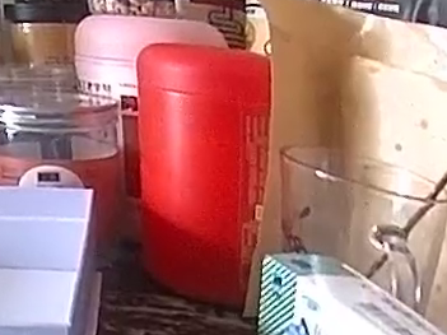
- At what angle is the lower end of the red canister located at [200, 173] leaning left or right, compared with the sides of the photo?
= left by 2°
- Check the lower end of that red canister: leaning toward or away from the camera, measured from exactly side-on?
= away
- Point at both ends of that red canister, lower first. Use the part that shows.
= [191, 303] and [201, 43]
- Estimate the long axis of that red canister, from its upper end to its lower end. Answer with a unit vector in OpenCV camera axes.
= (-0.11, 0.98, 0.17)
